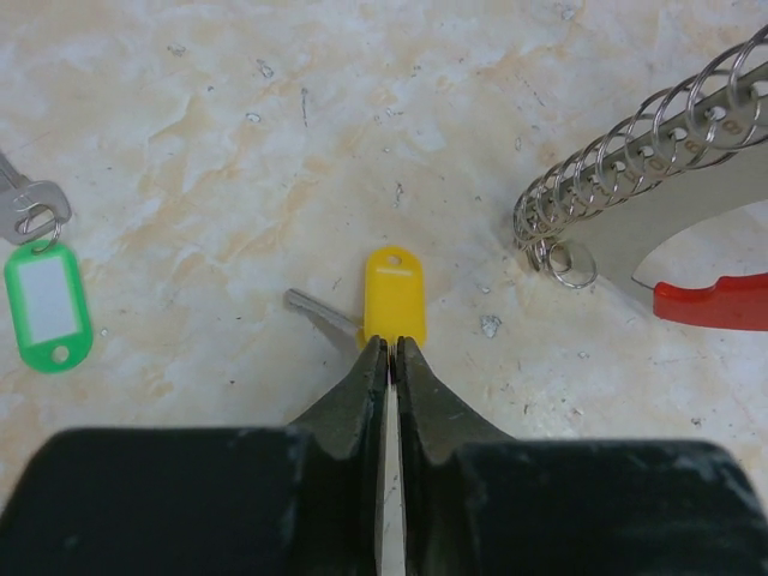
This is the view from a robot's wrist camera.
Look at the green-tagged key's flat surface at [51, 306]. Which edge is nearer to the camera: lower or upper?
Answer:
lower
